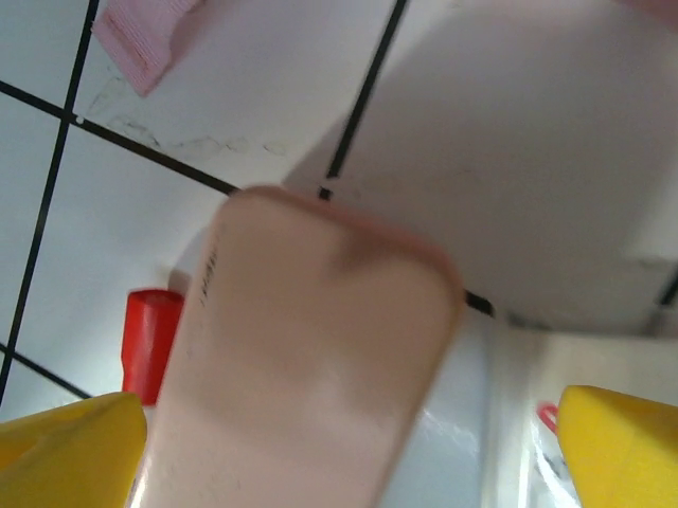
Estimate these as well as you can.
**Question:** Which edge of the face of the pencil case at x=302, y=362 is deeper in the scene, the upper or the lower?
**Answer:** lower

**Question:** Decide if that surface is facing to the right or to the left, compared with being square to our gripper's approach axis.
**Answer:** left

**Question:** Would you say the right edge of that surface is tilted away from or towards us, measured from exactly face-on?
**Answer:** towards

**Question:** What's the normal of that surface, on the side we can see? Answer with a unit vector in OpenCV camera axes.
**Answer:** [-0.22, 0.15, -0.96]

